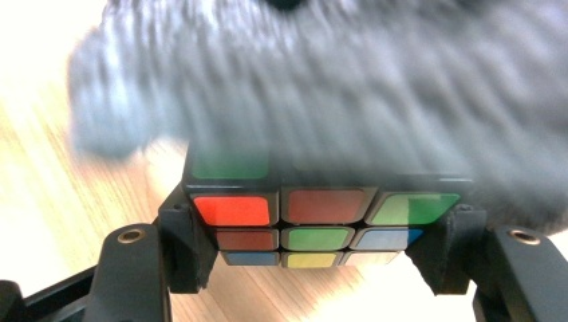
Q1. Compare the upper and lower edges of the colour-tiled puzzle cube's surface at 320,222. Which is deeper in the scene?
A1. The lower edge.

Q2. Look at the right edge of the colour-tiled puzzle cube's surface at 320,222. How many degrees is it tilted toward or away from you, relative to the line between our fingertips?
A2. 0°.

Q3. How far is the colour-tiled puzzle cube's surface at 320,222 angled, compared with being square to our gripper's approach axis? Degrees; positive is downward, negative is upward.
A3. 32

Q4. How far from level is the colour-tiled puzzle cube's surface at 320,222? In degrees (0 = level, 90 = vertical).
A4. 87°.

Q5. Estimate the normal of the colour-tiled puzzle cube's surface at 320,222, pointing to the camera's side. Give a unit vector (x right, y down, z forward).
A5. (0.01, 0.77, -0.64)

